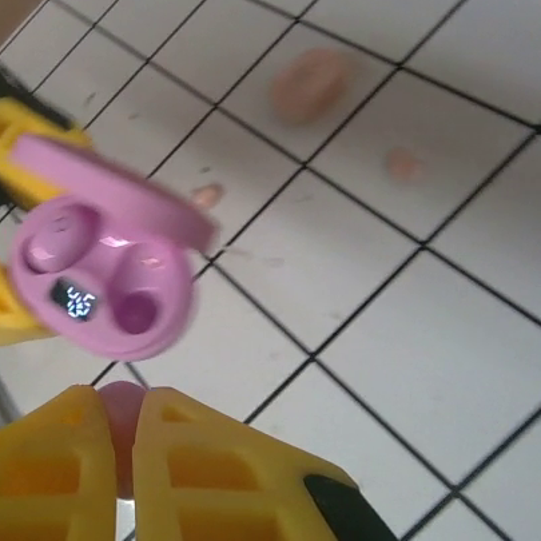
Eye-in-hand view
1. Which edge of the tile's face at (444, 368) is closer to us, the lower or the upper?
lower
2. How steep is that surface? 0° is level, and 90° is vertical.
0 deg
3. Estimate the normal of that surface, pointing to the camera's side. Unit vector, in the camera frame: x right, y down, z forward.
(-0.23, -0.31, -0.92)
